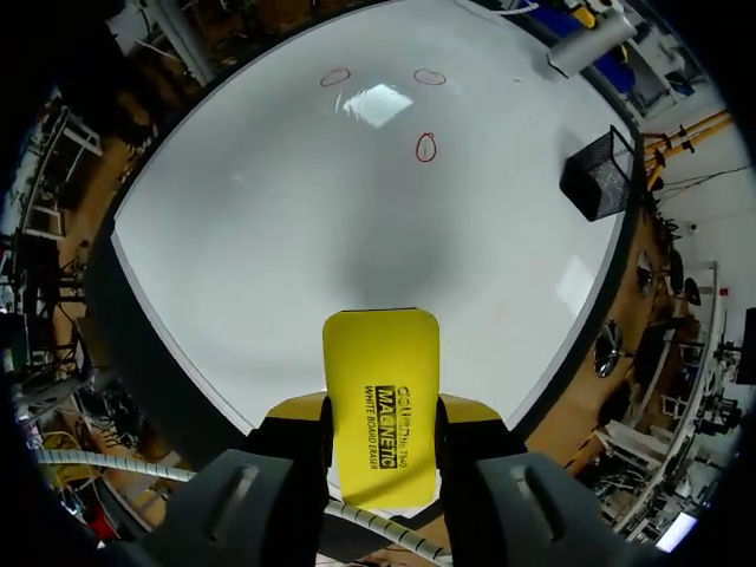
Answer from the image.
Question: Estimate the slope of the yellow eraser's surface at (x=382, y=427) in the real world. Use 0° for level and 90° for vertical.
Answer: 6°

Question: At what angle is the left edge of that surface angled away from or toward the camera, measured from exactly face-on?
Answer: away from the camera by 2°

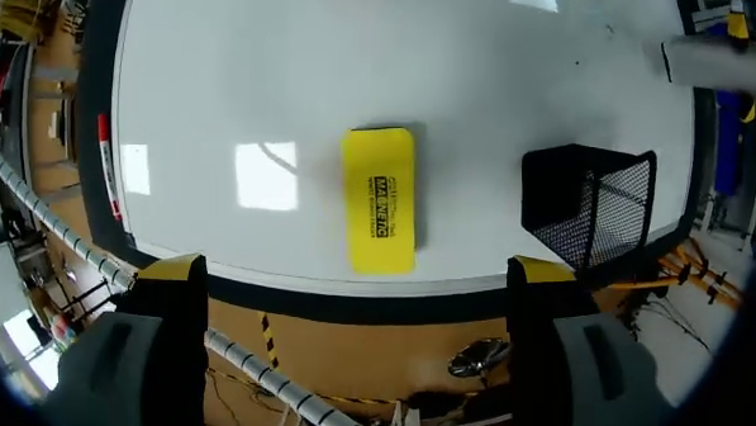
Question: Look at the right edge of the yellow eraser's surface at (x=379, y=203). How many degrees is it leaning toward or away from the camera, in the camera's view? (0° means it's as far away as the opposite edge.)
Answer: toward the camera by 1°

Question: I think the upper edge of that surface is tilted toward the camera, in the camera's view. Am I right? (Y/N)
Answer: Y

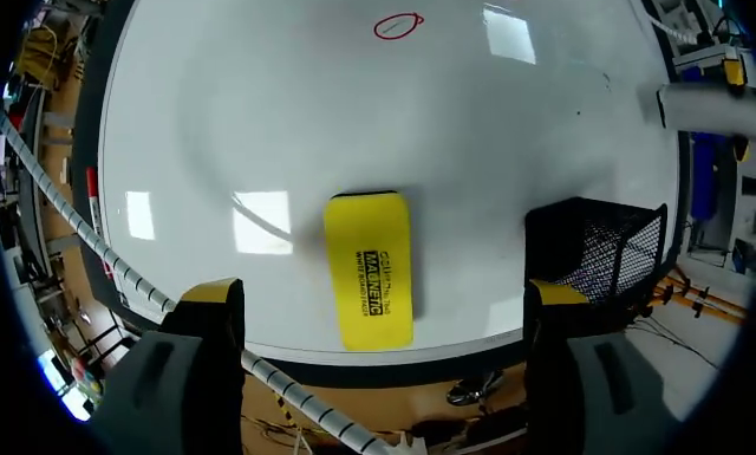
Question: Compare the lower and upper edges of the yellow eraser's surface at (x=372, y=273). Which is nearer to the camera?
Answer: the upper edge

